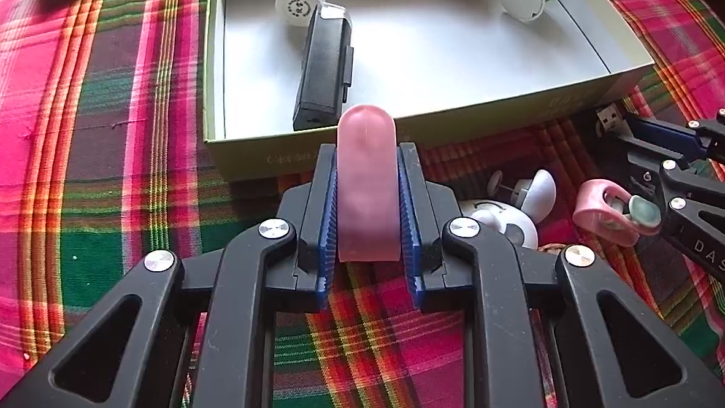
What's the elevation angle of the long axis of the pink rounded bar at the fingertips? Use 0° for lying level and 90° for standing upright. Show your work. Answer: Ends: upper x=367, y=105; lower x=369, y=261
Axis, lower to upper (right, down, forward): [-0.01, -0.99, 0.15]
Up: [0.09, -0.32, -0.94]
Result: 10°
